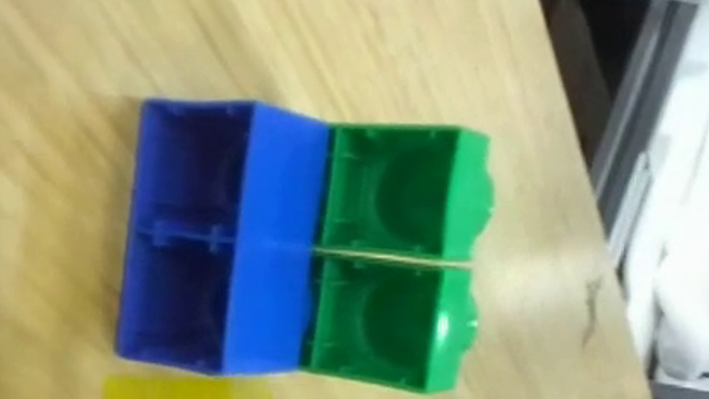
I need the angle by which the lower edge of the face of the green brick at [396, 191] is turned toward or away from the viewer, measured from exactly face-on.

toward by 3 degrees

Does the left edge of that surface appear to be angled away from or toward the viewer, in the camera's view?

away

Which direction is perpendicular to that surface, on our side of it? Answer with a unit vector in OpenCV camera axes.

[-0.48, -0.04, -0.88]

